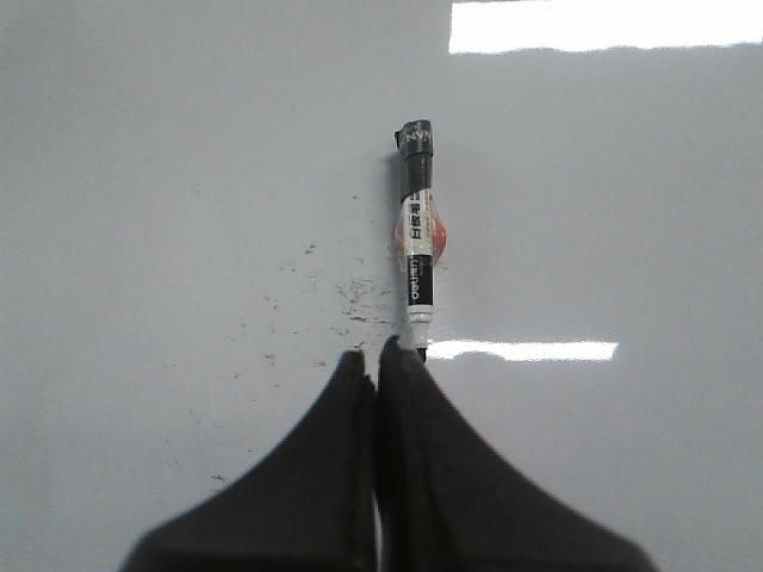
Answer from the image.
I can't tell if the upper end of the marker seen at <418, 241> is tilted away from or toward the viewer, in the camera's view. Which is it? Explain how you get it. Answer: Ends: upper <416, 119>; lower <420, 360>
Axis, lower to upper (right, down, forward): x=-0.01, y=-0.99, z=0.16
Result: Away.
